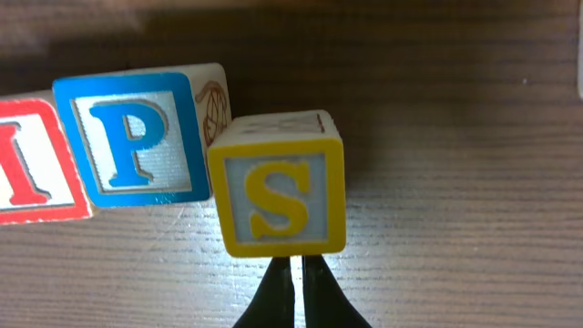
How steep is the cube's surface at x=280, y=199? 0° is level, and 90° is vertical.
1°
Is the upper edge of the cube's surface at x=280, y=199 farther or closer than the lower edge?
closer
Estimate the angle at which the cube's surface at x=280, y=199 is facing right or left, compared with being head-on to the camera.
4° left
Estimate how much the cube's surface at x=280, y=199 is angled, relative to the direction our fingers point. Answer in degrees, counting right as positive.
-1
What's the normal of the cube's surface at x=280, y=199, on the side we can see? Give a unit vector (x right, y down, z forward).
x=-0.02, y=0.32, z=-0.95
